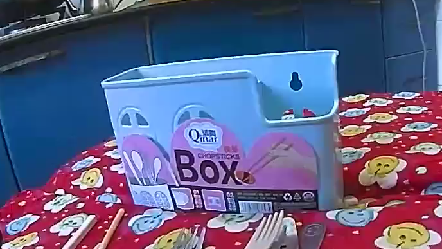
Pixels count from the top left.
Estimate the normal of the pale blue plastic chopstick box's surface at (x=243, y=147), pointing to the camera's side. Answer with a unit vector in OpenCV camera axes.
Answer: (-0.35, 0.34, -0.87)
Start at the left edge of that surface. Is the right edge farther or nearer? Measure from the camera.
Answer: nearer
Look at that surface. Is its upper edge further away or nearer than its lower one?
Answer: nearer
